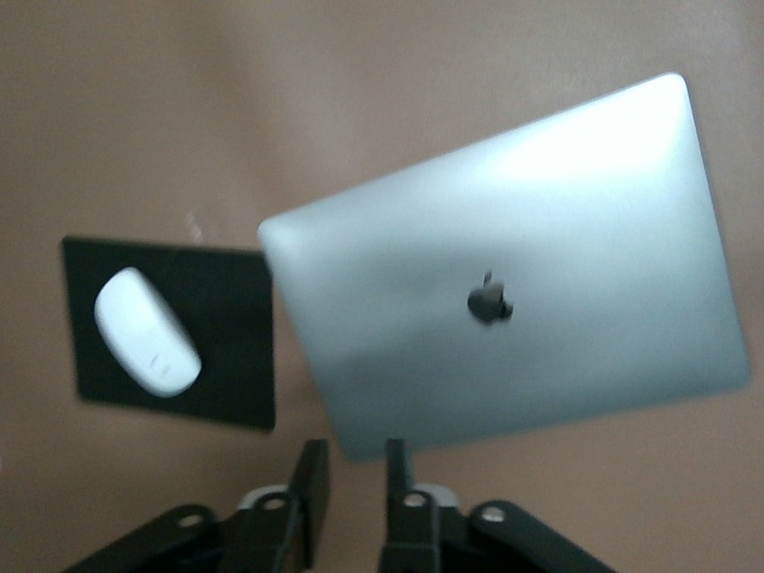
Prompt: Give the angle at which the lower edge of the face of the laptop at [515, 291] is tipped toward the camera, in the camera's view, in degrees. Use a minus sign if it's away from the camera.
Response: -13

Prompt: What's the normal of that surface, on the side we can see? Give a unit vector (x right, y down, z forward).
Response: [-0.22, 0.21, -0.95]

